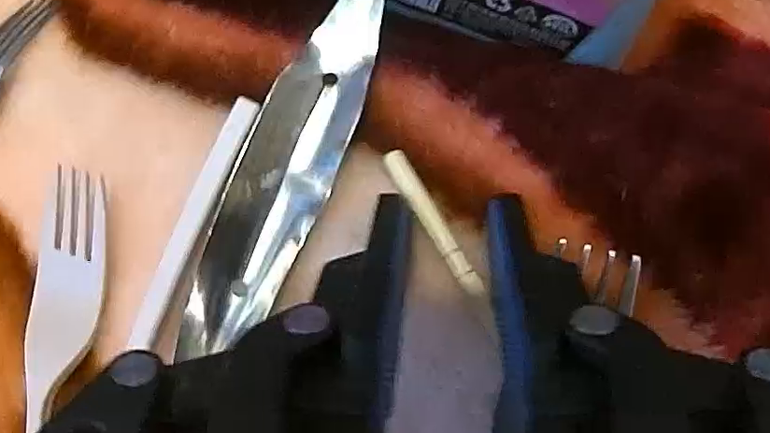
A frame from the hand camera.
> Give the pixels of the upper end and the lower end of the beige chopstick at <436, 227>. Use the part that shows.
<389, 152> and <484, 302>
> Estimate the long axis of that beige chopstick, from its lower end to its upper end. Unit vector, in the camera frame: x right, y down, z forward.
(-0.50, -0.85, 0.18)
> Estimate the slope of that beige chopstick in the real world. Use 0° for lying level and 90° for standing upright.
3 deg
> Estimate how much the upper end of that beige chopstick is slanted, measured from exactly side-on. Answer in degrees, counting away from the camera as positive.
7
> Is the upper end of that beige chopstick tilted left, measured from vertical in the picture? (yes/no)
yes
